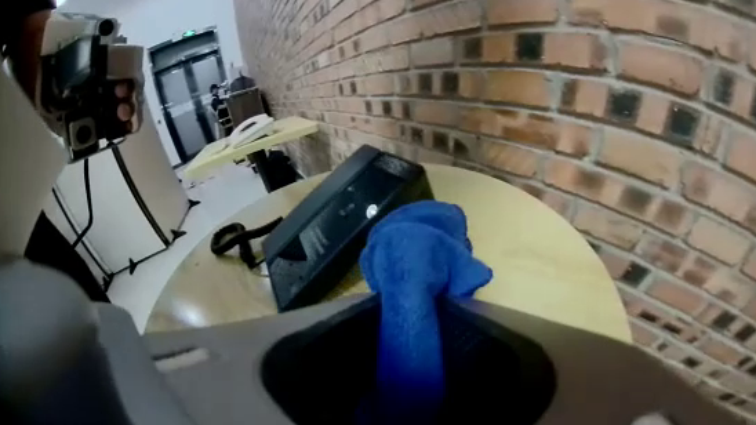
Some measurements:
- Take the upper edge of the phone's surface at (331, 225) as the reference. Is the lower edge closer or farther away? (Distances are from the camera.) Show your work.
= Normal (right, down, forward): [-0.48, -0.55, -0.69]
Result: closer
